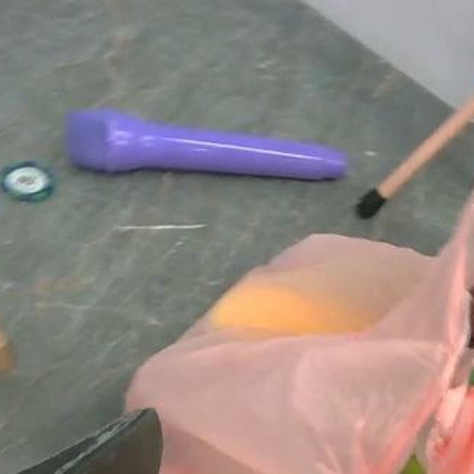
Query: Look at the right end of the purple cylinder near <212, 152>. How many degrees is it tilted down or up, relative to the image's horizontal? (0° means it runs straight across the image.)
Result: 6 degrees down
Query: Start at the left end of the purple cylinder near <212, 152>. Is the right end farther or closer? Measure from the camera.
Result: Farther
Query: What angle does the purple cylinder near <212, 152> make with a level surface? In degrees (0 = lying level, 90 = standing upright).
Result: 4 degrees
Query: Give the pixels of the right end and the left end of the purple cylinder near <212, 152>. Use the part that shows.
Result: <346, 165> and <65, 138>
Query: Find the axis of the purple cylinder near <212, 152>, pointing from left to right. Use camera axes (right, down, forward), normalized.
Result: [0.96, 0.02, 0.28]
